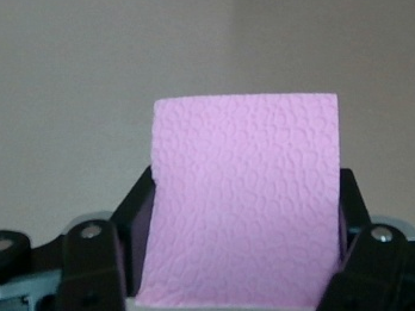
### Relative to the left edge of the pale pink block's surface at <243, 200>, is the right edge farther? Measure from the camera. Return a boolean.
false

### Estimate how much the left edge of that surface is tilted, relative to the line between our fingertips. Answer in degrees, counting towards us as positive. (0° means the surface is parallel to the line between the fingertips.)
-5

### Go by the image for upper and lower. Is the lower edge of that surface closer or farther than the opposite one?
closer

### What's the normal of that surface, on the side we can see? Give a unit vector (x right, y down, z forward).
(-0.24, -0.26, -0.94)

